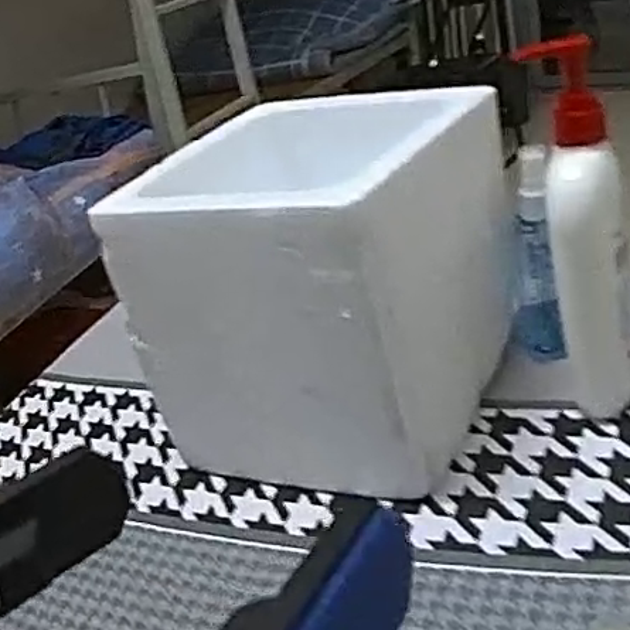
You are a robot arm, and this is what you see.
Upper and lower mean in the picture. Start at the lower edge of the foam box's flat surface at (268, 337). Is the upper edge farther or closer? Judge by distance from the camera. closer
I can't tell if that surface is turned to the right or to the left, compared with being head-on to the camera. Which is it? to the left
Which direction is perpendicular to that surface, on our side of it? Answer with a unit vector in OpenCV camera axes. [-0.48, 0.49, -0.72]
